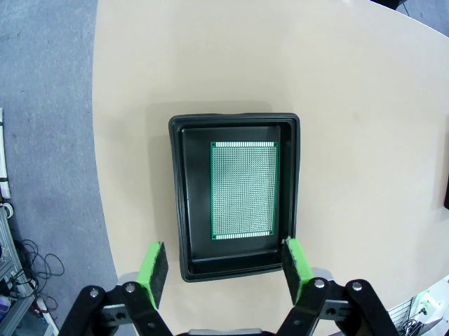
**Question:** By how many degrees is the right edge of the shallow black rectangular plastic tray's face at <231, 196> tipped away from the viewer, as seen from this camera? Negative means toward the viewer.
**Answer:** 11

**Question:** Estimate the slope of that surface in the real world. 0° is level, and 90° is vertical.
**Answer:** 1 degree

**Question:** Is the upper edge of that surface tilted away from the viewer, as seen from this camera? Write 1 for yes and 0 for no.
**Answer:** 0

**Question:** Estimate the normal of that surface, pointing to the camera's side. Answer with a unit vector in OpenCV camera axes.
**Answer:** x=0.15, y=0.19, z=-0.97

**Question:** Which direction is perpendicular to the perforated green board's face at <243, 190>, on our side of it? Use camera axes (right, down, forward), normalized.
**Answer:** x=0.15, y=0.19, z=-0.97

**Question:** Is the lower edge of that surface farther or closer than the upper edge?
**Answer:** farther

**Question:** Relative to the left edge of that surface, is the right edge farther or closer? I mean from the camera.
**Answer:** farther

